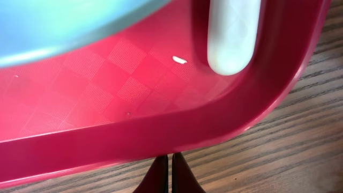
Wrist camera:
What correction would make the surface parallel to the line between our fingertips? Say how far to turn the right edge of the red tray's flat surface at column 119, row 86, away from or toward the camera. turn it toward the camera by 9 degrees
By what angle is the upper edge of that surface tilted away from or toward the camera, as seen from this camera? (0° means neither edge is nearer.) toward by 22 degrees
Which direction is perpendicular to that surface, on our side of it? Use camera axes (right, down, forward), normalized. x=0.16, y=0.43, z=-0.89
